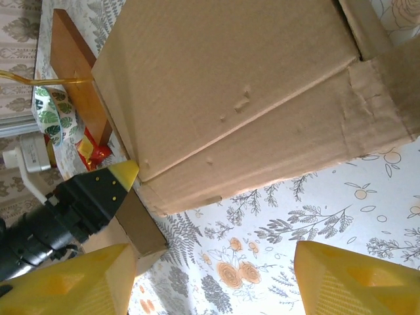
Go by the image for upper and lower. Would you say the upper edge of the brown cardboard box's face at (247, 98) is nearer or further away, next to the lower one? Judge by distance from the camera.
Nearer
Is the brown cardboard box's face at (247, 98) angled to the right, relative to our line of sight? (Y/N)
N
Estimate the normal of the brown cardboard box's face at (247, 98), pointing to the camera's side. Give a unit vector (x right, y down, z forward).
(-0.65, 0.31, -0.69)
